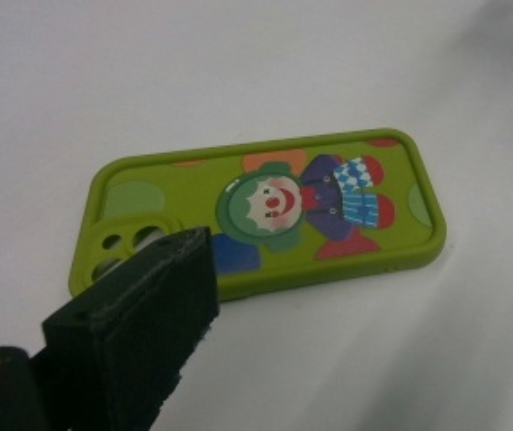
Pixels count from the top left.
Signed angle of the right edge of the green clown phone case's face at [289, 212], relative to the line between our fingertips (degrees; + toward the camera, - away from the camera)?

-3

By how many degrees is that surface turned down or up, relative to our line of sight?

up by 35°

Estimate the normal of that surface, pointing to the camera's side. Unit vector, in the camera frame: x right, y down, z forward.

(-0.17, -0.57, -0.80)

